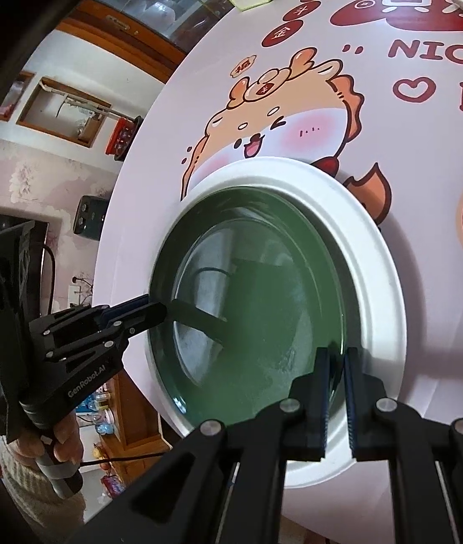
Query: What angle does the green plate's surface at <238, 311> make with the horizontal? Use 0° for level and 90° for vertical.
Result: 1°.
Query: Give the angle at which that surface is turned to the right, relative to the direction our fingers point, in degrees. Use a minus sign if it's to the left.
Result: -21
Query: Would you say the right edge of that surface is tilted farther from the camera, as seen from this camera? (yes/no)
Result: No.
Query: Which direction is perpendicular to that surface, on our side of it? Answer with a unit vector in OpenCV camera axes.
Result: x=-0.69, y=-0.09, z=-0.72
